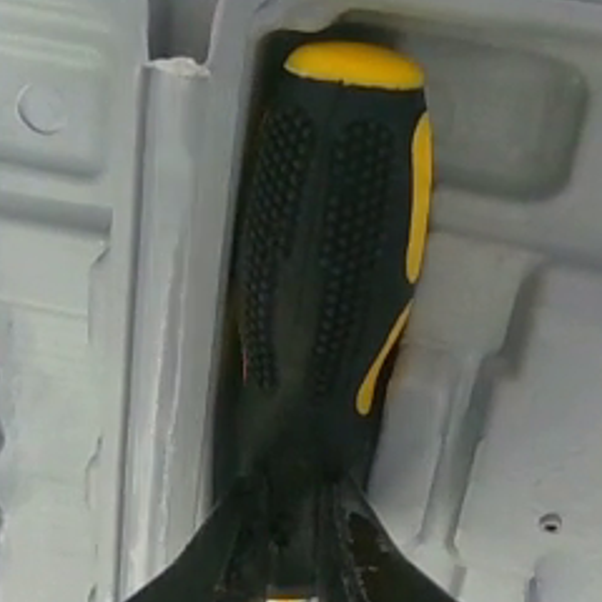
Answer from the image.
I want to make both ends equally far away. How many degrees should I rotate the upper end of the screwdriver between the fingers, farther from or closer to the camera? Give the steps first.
Ends: upper (355, 41); lower (296, 504)
Axis, lower to upper (right, down, forward): (0.10, -0.88, -0.46)
Result: Turn it farther from the camera by 27°
